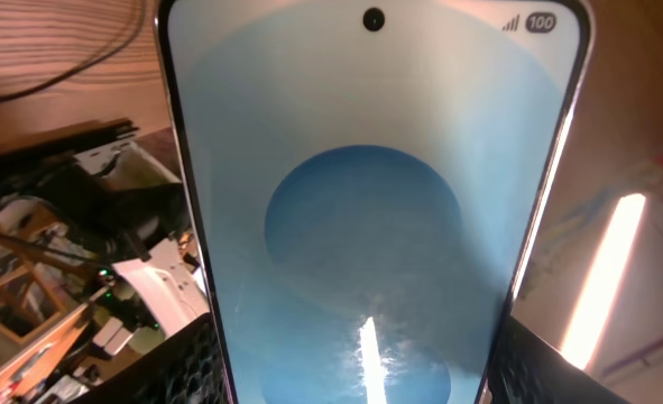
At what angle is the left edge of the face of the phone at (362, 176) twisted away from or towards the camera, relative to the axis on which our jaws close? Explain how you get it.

Normal (right, down, forward): x=-0.10, y=0.40, z=-0.91
Line between the fingertips: x=1.00, y=0.01, z=-0.07
Result: away from the camera by 2°

